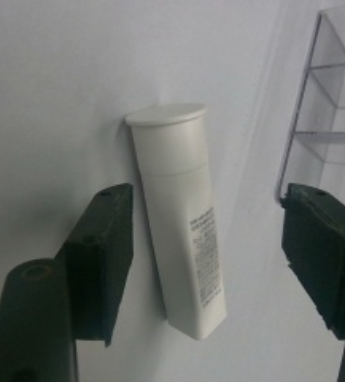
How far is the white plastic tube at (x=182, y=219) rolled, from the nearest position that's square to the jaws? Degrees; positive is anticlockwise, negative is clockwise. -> 9
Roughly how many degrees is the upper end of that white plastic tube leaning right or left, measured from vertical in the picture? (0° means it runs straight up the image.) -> left by 9°
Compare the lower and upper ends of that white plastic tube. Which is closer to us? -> the upper end
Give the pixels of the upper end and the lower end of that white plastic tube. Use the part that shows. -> (x=164, y=105) and (x=201, y=339)
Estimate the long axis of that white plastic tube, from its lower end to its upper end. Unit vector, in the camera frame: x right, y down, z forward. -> (-0.15, -0.92, -0.37)
